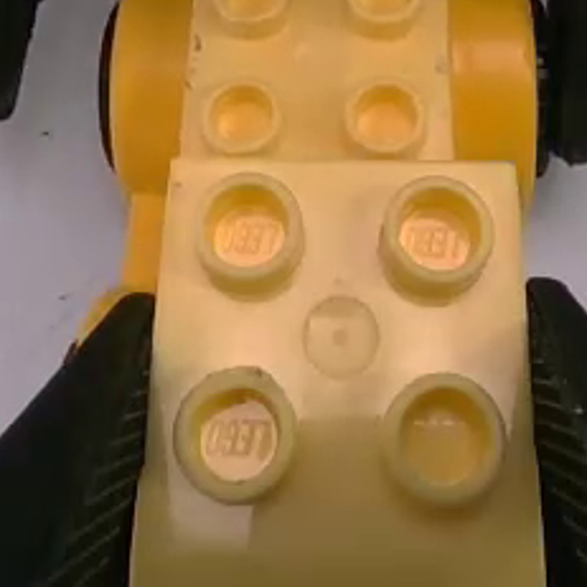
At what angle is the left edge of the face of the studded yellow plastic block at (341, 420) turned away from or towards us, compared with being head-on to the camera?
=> Away from us by 5°.
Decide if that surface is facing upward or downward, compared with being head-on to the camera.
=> Upward.
